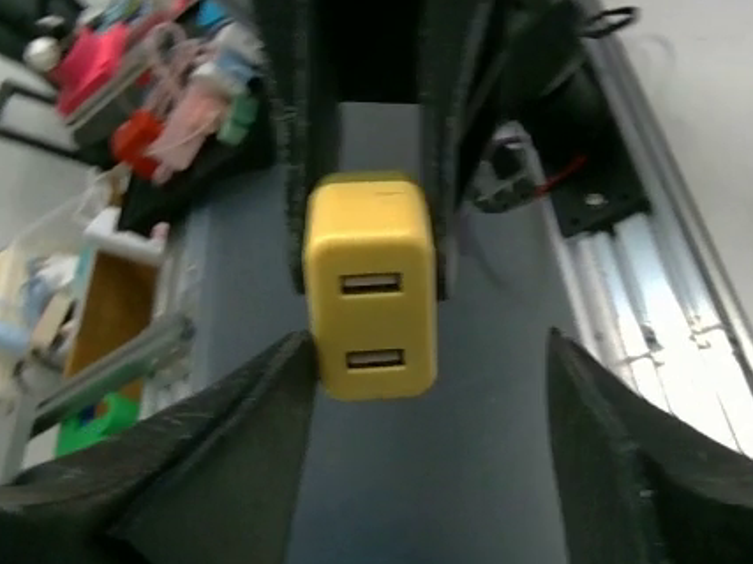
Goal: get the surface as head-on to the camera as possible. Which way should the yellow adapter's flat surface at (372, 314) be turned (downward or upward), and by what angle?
turn it upward by 28 deg

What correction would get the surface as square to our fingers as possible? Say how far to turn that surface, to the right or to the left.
turn it to the left by 7 deg

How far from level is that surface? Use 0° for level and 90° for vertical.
66 deg

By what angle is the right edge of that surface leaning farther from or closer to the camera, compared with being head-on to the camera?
0 deg

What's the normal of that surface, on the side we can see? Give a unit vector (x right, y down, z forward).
x=0.00, y=0.43, z=-0.90

